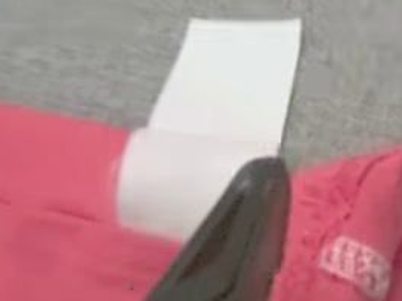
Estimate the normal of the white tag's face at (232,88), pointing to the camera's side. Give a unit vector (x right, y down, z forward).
(-0.28, -0.51, -0.81)
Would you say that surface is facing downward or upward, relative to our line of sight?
up
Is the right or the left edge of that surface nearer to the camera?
right
